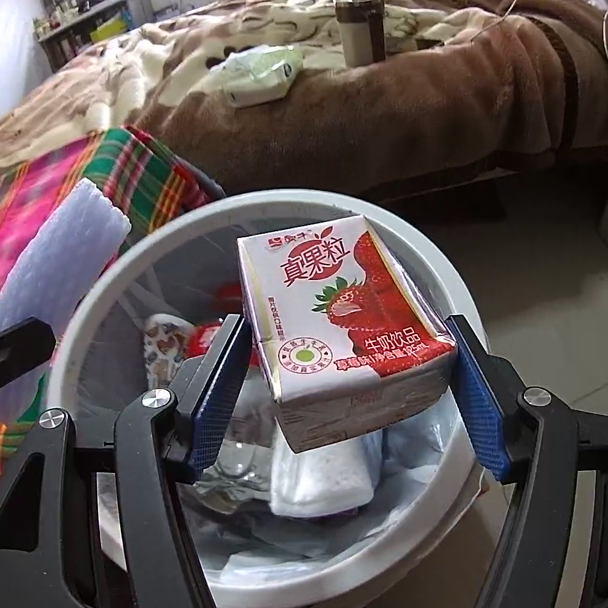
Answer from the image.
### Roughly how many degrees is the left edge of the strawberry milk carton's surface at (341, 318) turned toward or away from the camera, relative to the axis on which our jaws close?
0 deg.

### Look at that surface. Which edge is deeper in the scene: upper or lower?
The upper edge.

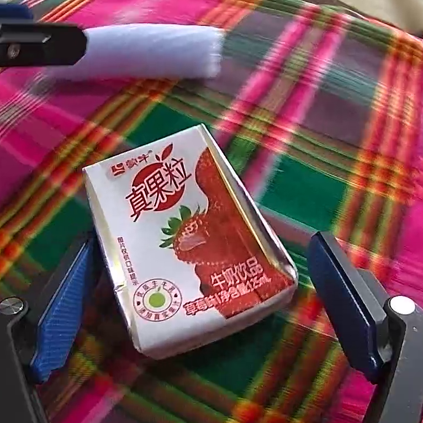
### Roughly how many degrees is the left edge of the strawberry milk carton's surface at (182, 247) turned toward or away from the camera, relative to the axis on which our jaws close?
2 deg away from the camera.

